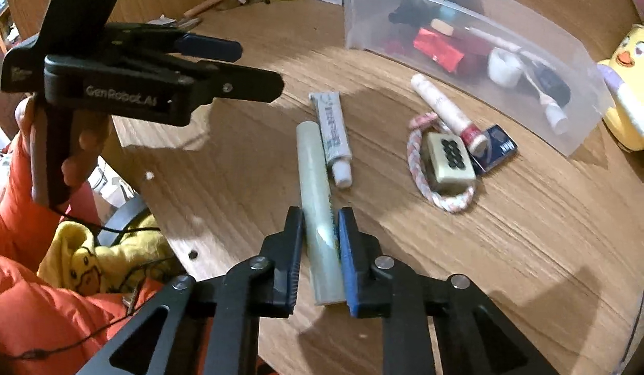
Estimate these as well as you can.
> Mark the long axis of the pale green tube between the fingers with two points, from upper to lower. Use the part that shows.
x=306, y=121 and x=330, y=304
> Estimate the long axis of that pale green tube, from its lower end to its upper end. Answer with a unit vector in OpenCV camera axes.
[-0.13, -0.85, 0.52]
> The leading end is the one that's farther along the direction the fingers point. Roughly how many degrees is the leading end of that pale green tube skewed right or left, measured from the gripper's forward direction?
left by 8 degrees
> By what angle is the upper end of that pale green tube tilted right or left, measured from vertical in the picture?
left by 8 degrees
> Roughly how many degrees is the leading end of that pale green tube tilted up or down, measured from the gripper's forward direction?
up by 36 degrees
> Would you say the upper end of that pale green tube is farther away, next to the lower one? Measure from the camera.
yep
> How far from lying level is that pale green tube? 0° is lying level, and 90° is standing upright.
1 degree
